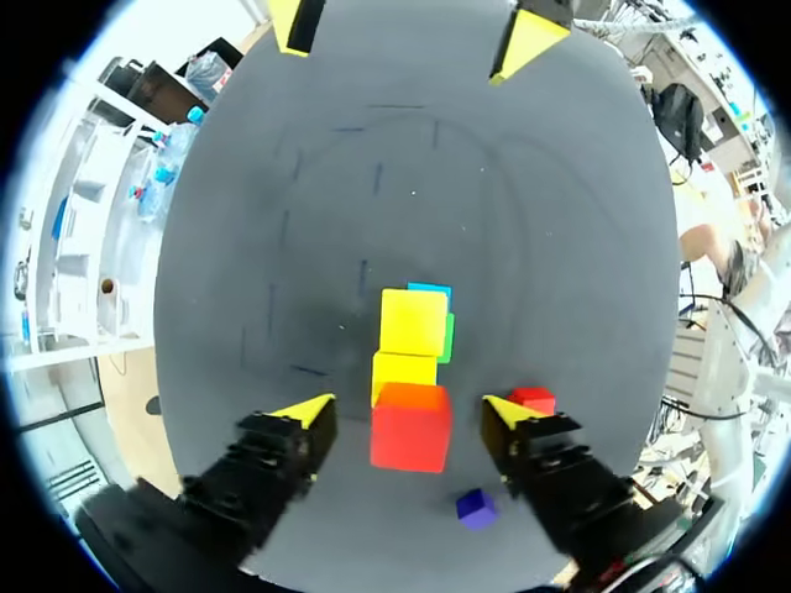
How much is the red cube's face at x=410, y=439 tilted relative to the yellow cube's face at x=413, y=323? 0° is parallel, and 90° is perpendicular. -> 2 deg
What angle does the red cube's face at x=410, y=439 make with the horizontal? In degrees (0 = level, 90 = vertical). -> 2 deg
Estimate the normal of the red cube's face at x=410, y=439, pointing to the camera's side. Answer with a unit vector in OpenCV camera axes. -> [-0.10, -0.06, -0.99]
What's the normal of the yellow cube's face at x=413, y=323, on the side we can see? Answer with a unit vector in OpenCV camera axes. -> [-0.10, -0.02, -0.99]
